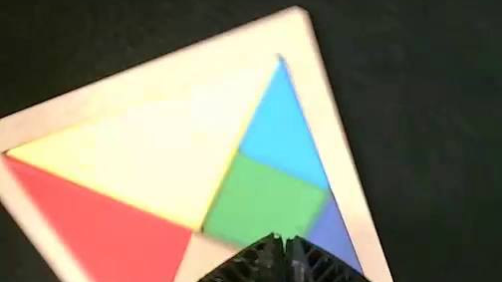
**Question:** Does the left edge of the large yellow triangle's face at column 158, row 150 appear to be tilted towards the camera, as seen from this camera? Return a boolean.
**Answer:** false

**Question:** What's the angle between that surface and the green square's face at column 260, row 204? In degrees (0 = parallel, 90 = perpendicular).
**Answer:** 2 deg

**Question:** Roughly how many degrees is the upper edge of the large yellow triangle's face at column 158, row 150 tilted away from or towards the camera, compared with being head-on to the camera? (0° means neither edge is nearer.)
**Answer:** towards the camera by 23 deg

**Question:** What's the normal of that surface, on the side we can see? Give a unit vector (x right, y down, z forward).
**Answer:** [-0.07, 0.35, -0.93]

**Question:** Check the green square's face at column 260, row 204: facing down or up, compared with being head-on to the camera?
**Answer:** down

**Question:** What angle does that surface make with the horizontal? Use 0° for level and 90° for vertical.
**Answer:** 1 deg

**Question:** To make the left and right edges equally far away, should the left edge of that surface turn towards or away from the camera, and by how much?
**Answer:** turn it towards the camera by 5 deg

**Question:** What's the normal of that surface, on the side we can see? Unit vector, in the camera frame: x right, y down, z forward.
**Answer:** [-0.09, 0.33, -0.94]

